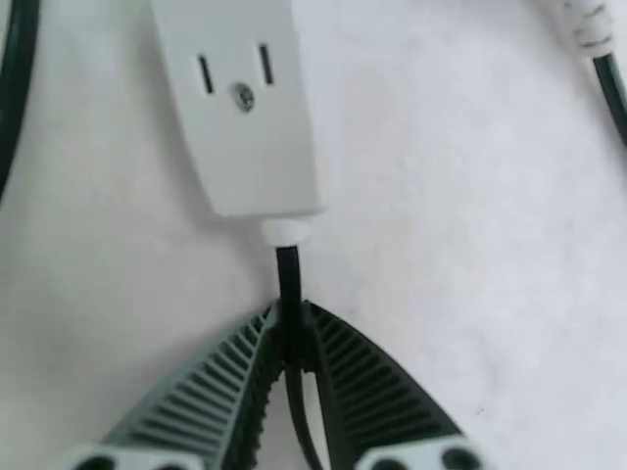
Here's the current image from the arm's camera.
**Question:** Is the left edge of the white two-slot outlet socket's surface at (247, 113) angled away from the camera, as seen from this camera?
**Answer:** yes

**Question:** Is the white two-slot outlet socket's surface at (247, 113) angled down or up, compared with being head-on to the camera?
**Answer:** down

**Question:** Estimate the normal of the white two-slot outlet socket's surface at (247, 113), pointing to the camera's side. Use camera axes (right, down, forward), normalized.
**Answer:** [-0.13, 0.49, -0.86]

